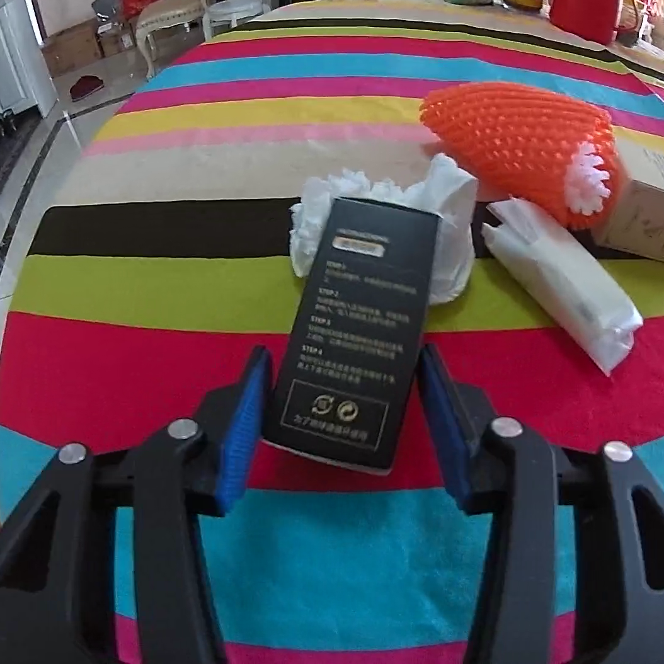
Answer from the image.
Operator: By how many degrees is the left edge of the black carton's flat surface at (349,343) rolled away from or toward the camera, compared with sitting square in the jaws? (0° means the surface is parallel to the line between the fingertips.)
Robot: 2 degrees away.
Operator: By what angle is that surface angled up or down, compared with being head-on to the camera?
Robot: 12 degrees up.
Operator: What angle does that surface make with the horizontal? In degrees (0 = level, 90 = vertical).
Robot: 15 degrees.
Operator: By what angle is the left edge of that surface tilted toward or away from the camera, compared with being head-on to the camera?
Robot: 1 degree away.
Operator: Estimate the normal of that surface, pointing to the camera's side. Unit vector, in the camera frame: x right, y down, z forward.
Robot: [-0.06, -0.23, -0.97]
